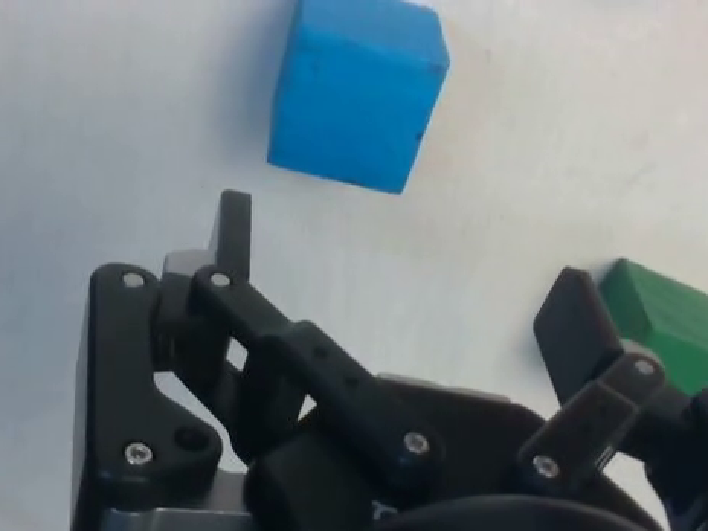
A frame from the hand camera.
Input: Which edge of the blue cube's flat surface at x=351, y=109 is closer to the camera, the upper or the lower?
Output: the upper edge
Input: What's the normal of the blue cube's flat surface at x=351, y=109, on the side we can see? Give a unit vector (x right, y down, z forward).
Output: (0.00, 0.55, -0.84)
